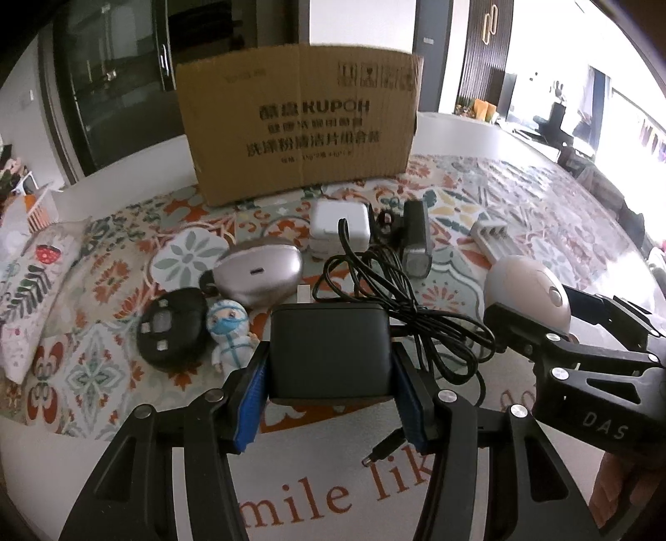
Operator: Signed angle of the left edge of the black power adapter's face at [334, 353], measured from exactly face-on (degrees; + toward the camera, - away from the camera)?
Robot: 1
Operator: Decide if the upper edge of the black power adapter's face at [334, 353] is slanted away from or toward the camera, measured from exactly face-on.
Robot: away from the camera
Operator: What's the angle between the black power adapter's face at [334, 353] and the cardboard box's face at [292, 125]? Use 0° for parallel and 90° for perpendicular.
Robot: 80°
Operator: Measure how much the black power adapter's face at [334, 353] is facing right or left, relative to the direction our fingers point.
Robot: 2° left
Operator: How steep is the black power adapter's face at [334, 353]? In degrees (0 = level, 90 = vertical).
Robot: 11°
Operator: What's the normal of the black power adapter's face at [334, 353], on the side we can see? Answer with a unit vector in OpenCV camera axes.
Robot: [0.00, -0.49, -0.87]
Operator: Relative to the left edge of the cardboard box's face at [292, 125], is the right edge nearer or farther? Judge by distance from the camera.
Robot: farther
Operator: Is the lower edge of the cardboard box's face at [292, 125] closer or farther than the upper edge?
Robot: farther
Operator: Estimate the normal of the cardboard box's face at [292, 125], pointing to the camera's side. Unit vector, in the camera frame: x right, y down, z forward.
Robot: [0.34, 0.73, -0.60]
